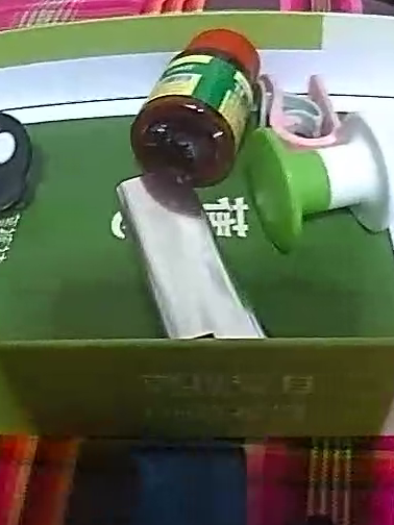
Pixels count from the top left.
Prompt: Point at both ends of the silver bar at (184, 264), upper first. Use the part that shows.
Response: (140, 173) and (227, 356)

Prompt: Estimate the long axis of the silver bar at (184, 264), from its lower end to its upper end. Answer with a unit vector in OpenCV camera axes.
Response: [-0.31, -0.63, 0.71]

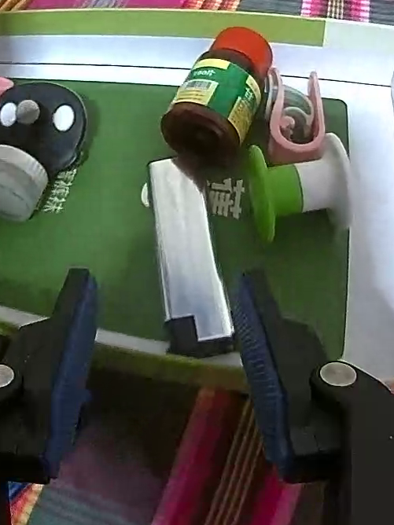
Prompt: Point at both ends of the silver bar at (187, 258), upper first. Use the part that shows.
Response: (171, 158) and (202, 357)

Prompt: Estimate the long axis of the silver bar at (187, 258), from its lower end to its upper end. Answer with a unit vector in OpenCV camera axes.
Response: [-0.15, -0.87, 0.48]

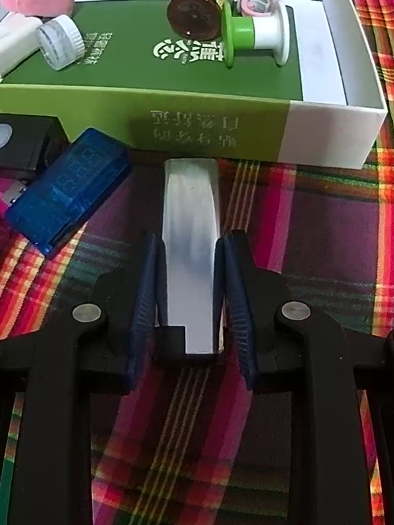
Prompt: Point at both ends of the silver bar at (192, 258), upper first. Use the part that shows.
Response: (191, 158) and (194, 356)

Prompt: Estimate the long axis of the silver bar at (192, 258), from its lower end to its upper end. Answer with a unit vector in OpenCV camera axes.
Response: [-0.02, -0.95, 0.30]

